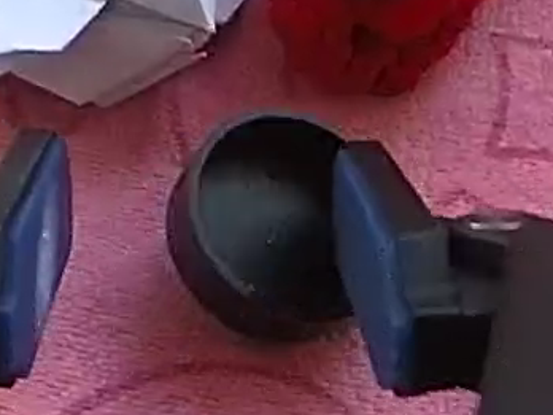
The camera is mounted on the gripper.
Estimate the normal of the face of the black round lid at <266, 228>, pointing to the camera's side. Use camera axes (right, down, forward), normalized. (0.03, 0.00, -1.00)
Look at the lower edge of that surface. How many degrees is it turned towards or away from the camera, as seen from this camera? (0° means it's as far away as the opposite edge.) away by 1°
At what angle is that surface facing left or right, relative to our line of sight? right by 1°
